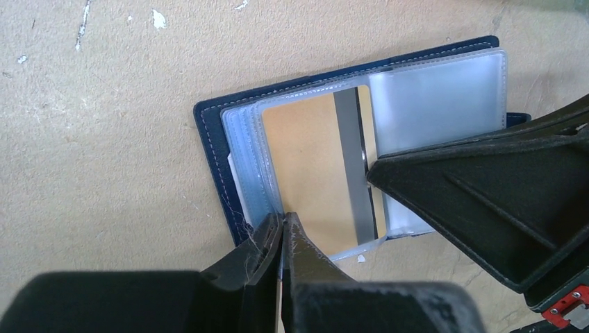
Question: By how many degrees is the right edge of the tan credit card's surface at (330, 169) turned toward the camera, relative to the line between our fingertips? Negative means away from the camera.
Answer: -12

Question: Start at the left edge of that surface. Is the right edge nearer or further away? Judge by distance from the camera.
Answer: further away

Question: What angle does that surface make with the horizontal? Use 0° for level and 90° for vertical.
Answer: 5°

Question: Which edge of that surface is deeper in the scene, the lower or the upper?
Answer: the lower edge

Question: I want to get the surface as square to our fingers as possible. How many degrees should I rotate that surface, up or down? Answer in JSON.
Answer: {"turn": "down", "degrees": 33}

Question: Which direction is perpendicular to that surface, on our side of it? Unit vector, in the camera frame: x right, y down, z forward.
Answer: x=0.20, y=0.23, z=-0.95

